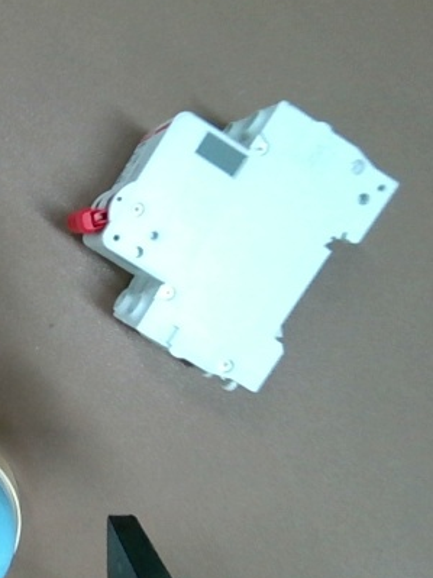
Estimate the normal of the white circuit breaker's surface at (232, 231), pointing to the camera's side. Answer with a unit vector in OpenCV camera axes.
(0.37, 0.09, -0.92)
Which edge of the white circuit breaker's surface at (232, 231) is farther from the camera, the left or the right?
the right edge
